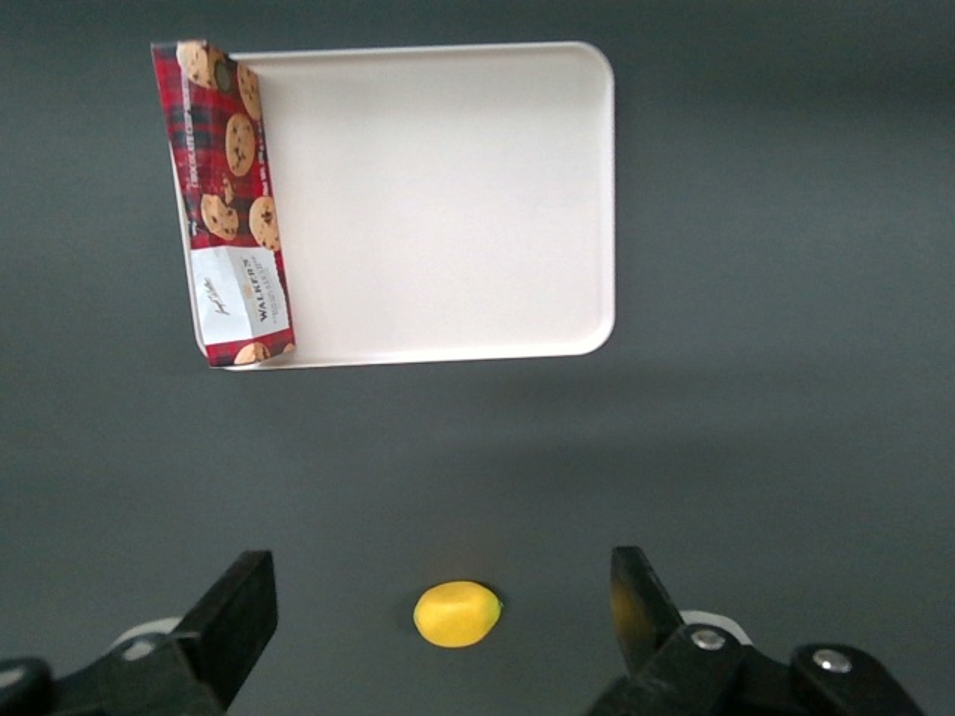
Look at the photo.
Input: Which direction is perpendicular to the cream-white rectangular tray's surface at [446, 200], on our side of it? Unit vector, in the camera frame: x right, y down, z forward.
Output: x=0.00, y=0.19, z=-0.98
